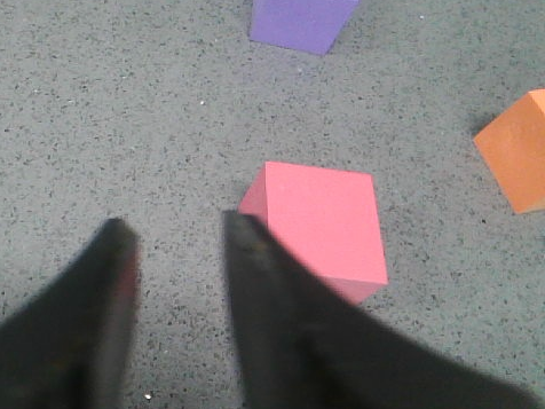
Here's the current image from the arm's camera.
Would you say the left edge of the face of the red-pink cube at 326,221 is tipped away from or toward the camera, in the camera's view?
Toward
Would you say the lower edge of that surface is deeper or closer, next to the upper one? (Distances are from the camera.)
Closer
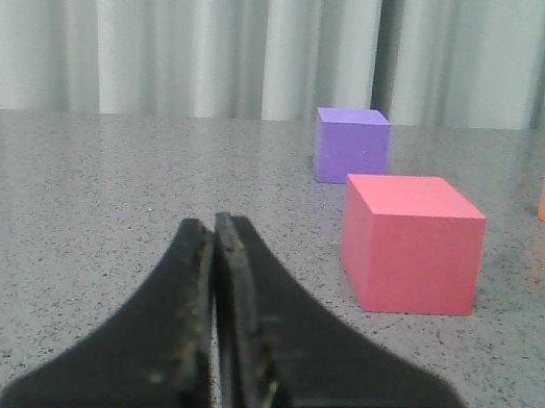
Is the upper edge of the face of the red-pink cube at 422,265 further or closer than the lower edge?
Closer
